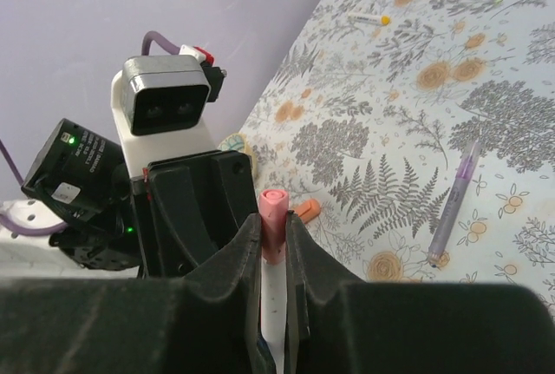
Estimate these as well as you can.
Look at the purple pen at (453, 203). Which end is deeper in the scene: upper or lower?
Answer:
upper
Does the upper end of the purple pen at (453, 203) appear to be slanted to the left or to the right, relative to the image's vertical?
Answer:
right
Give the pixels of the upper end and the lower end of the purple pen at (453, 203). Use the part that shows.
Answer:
(477, 140) and (430, 265)
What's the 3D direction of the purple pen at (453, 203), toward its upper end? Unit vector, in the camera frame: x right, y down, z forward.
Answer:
x=0.39, y=-0.92, z=0.07
